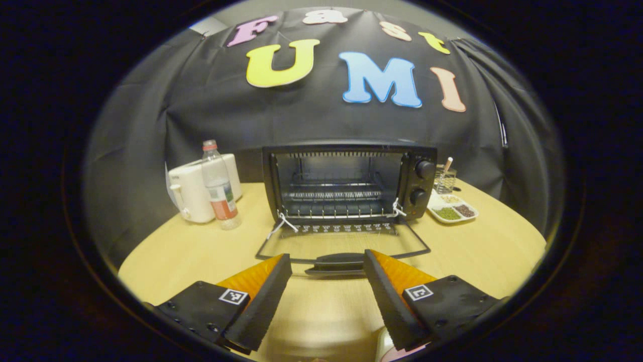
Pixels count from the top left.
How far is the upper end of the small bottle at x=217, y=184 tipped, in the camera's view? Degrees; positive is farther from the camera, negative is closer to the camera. -12
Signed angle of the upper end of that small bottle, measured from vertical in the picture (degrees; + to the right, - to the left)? -15
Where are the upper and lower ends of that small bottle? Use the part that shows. x=209, y=140 and x=233, y=228
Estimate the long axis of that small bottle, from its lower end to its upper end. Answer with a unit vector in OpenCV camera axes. x=-0.08, y=-0.96, z=-0.28
